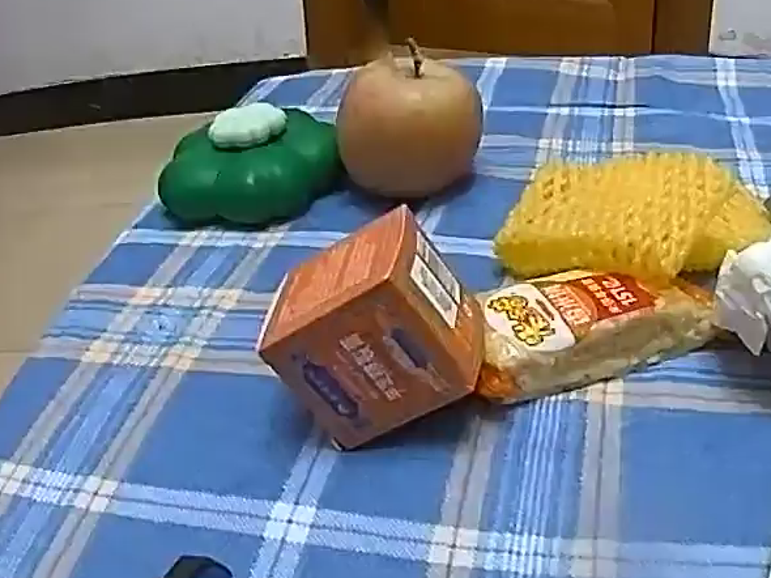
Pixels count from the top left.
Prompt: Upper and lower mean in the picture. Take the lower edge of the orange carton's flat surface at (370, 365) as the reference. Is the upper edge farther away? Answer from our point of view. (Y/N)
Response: N

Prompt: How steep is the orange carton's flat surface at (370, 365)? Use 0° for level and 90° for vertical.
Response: 87 deg.

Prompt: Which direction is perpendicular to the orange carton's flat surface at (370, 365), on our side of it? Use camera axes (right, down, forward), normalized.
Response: x=-0.08, y=0.52, z=-0.85

